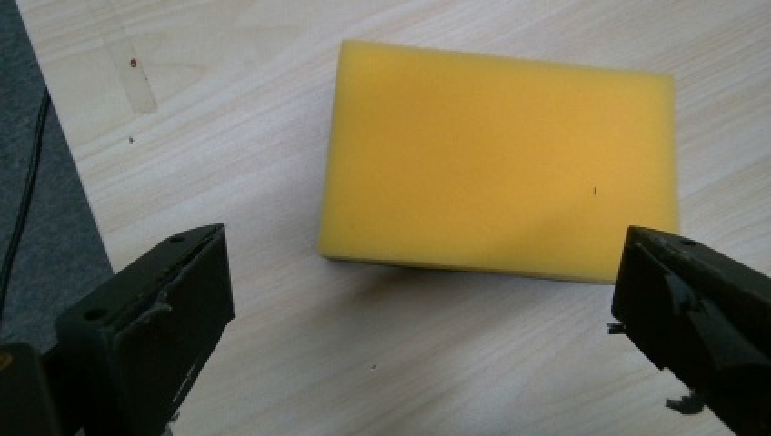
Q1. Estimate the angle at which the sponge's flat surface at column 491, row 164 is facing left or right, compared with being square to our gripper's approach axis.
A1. 3° right

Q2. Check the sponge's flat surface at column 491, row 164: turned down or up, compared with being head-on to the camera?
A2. up

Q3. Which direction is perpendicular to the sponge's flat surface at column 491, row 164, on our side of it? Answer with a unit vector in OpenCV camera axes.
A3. (0.05, -0.17, -0.98)

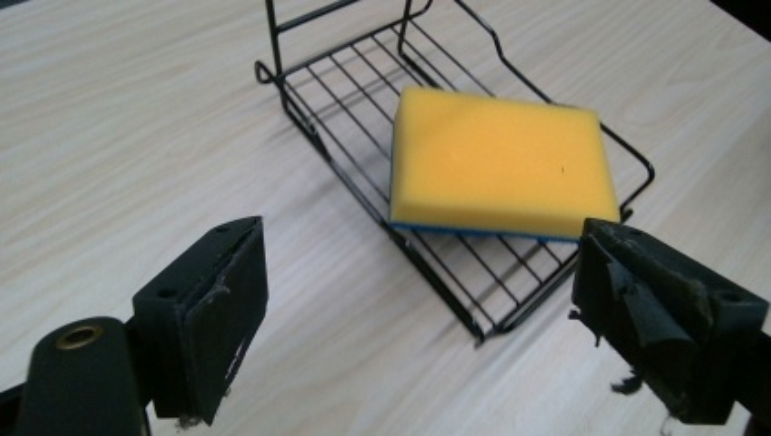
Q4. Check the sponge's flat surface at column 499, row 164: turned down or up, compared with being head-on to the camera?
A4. up

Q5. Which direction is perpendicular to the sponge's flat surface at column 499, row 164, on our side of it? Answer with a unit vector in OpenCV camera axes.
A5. (0.10, -0.41, -0.91)

